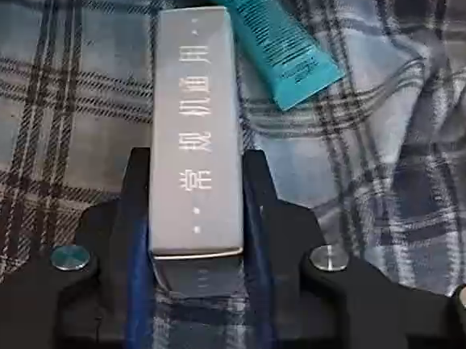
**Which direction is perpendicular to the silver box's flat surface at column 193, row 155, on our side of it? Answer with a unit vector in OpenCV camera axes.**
x=0.03, y=-0.37, z=-0.93

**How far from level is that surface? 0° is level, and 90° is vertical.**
10°

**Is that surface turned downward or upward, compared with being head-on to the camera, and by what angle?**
24° up

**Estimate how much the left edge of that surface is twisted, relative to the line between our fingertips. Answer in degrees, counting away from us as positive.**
3

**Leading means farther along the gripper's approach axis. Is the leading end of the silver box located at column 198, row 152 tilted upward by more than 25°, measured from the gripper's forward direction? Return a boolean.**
True

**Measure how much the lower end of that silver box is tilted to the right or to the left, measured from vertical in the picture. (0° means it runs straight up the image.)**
0°

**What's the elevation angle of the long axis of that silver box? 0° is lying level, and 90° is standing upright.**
6°

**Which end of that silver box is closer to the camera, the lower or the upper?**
Lower

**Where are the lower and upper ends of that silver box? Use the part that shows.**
column 199, row 296 and column 196, row 6

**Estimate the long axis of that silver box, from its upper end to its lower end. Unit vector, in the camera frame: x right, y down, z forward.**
x=0.04, y=0.93, z=-0.36

